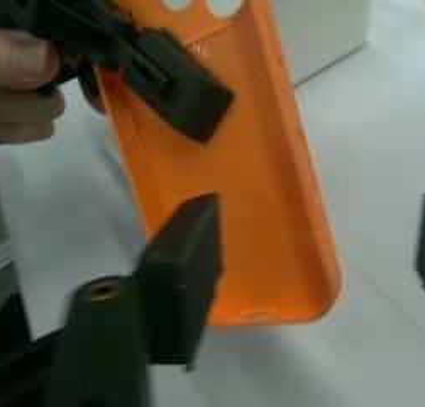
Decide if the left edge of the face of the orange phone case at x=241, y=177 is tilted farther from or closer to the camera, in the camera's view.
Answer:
Farther.
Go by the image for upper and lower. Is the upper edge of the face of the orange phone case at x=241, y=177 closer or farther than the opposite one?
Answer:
Closer.
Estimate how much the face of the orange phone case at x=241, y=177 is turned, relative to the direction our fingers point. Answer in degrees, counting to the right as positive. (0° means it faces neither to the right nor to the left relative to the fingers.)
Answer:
-25
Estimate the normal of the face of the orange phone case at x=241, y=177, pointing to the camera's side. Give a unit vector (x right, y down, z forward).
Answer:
(-0.59, 0.25, -0.77)
